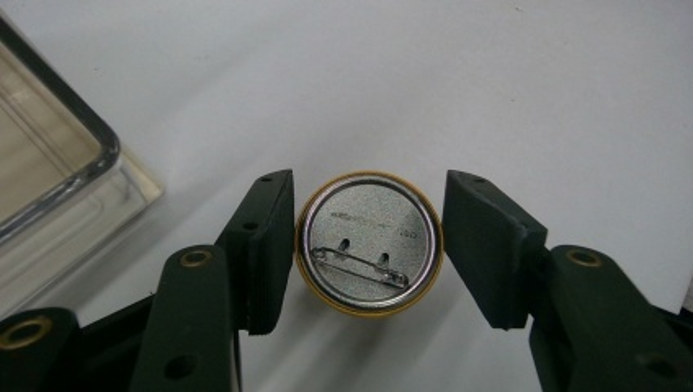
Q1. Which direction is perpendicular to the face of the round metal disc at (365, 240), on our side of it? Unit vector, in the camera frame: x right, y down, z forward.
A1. [-0.01, -0.24, -0.97]

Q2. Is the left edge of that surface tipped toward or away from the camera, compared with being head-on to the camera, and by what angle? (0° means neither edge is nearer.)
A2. 3° toward

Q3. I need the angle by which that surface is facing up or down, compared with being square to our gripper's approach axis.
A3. 31° up

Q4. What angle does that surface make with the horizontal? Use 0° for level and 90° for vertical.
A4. 12°

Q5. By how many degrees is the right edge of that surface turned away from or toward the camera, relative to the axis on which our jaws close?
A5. 0°

